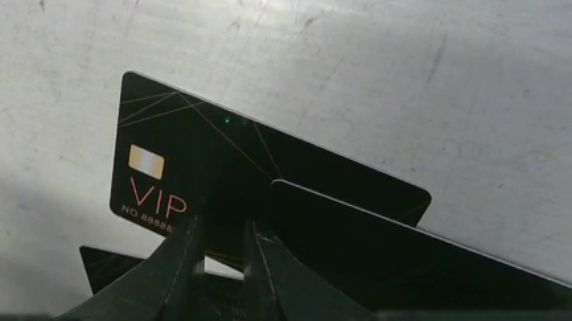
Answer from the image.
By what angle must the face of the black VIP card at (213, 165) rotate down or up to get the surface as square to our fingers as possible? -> Turn it 16 degrees down
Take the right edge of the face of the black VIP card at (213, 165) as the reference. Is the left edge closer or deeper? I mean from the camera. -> Deeper
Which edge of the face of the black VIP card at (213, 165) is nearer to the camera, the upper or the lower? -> Upper
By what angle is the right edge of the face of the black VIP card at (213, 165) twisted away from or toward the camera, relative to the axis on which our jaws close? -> 21 degrees toward
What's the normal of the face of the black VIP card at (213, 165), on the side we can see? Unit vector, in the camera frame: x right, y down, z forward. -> x=-0.27, y=0.52, z=-0.81
